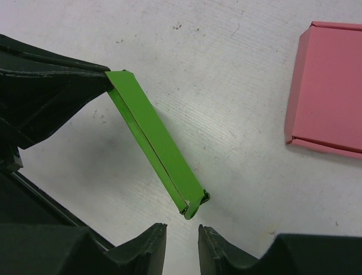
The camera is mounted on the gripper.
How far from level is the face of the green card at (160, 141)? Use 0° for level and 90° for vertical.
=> 46°
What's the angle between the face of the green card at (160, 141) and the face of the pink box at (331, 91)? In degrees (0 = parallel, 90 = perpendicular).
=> 46°
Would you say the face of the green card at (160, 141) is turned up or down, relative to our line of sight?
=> up
